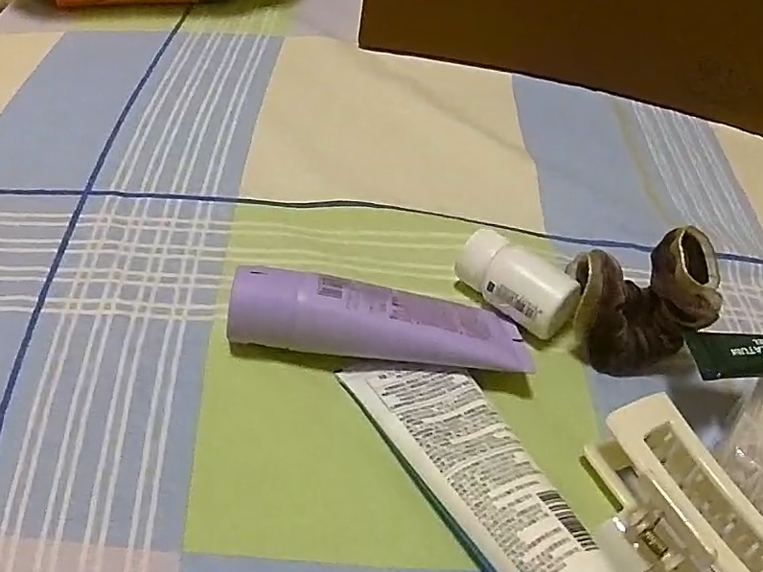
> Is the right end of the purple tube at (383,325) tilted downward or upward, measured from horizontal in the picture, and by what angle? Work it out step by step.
Ends: right (536,351); left (229,302)
Result: 9 degrees downward.
